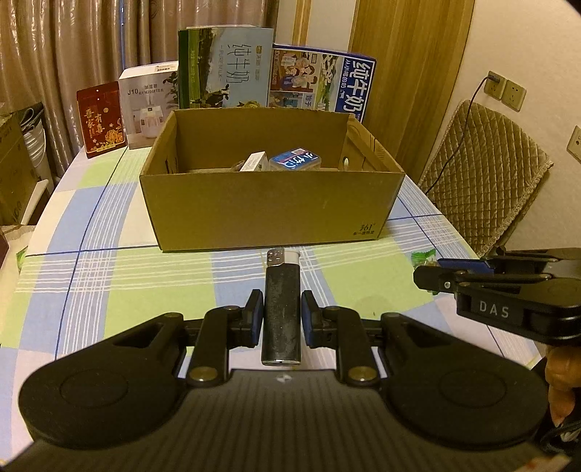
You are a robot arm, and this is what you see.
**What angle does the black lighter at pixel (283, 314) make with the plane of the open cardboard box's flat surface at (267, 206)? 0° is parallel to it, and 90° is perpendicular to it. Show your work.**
Ends: upper (283, 261); lower (283, 366)
Axis, lower to upper (right, down, forward): x=-0.02, y=-0.61, z=0.79
Other normal: x=0.18, y=0.73, z=-0.66
Result: 76°

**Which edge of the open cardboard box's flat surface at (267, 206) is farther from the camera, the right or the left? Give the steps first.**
Normal (right, down, forward): x=0.18, y=0.73, z=-0.66
Result: right

